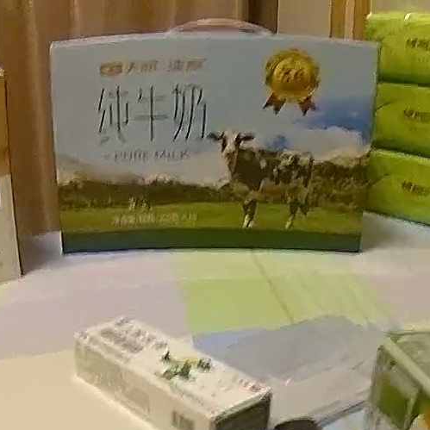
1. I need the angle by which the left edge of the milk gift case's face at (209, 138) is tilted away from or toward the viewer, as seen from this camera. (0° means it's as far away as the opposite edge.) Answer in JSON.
{"direction": "away", "degrees": 1}
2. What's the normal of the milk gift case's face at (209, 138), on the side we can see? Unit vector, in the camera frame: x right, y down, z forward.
x=0.00, y=0.24, z=-0.97
